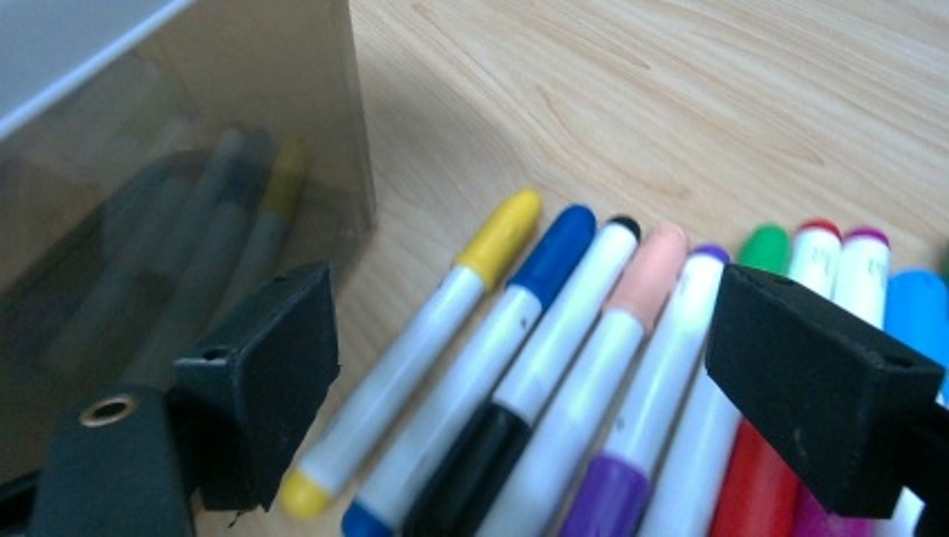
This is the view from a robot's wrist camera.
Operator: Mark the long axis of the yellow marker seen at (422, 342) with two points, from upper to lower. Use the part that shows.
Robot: (536, 193) and (291, 514)
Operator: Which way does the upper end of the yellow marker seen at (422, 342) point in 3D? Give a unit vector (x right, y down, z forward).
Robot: (0.55, -0.71, 0.44)
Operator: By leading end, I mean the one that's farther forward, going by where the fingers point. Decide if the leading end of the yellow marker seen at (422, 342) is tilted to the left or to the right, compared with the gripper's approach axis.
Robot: to the right
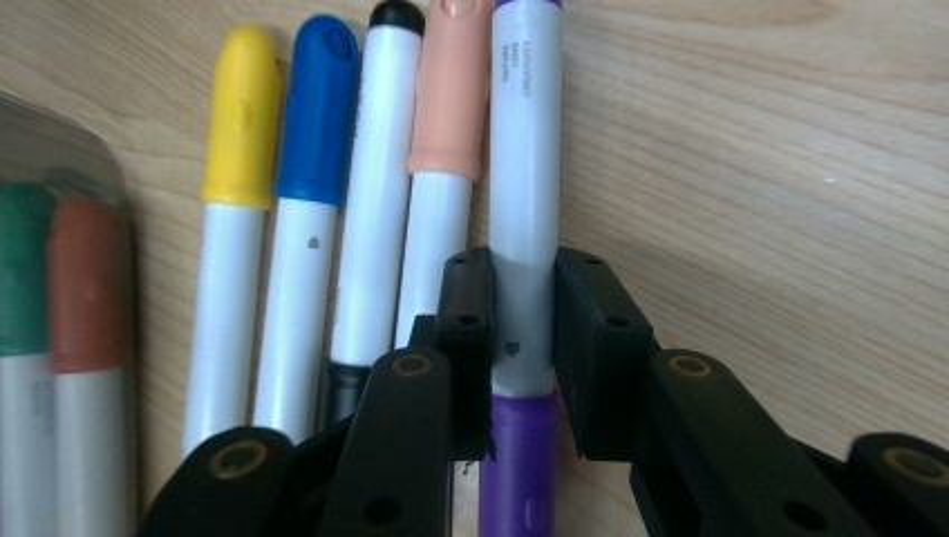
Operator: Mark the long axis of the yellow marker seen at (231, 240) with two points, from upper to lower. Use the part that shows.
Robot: (256, 29) and (209, 451)
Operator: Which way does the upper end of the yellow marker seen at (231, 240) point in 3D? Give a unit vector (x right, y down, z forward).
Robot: (0.13, -0.99, -0.04)
